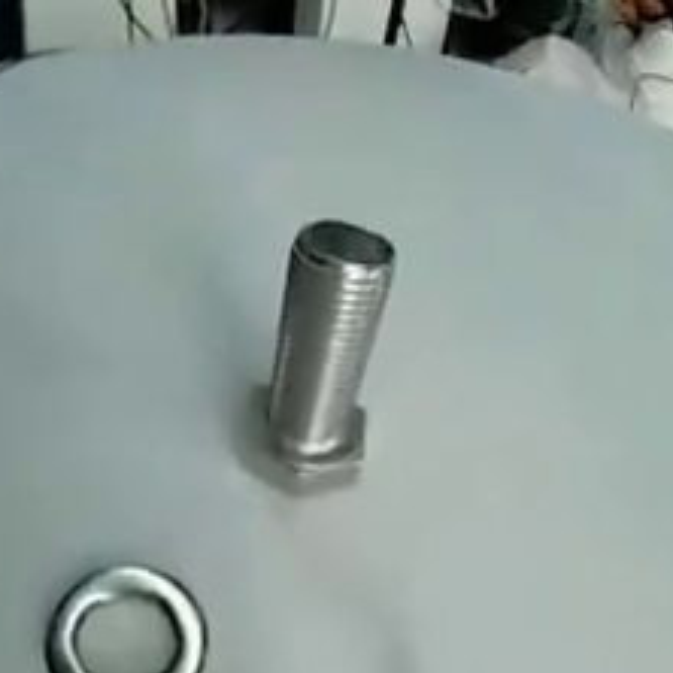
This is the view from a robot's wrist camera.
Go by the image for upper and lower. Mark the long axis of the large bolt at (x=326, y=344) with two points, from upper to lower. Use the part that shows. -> (x=352, y=223) and (x=299, y=468)
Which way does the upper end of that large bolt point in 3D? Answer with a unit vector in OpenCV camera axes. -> (0.19, -0.78, -0.60)
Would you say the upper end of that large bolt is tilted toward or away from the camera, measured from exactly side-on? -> toward
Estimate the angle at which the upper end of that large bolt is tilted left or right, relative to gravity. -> 0 degrees
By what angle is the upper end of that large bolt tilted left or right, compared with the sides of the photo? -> right by 12 degrees
